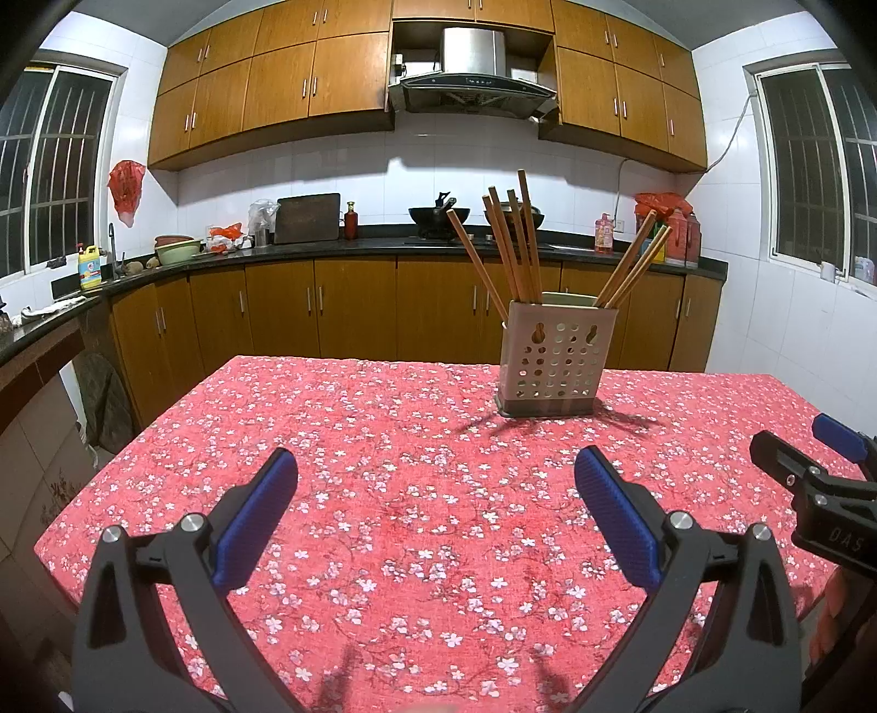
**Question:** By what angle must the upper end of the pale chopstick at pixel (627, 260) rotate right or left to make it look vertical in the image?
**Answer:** Turn it 31 deg left.

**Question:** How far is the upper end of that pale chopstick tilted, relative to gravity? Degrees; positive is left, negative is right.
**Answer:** -24

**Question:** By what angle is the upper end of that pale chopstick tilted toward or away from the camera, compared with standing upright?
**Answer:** 2 deg away.

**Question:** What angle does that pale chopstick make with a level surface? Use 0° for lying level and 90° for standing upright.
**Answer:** 66 deg.

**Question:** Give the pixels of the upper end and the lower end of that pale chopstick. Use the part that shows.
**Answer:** (654, 211) and (597, 308)

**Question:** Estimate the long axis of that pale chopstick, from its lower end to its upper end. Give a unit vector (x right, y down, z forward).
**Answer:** (0.39, -0.76, -0.51)

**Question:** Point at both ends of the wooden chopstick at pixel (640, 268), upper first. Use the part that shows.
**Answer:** (669, 226) and (608, 310)

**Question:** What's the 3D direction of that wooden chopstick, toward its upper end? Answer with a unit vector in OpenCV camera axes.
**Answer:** (0.48, -0.72, -0.51)

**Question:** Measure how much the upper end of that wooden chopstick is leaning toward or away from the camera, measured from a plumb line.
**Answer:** 6 deg away.

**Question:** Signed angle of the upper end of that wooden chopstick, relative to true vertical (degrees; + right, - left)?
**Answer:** 29

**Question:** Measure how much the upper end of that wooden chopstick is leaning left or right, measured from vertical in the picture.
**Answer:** 36 deg right.

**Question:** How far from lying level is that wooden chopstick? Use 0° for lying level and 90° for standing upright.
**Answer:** 61 deg.

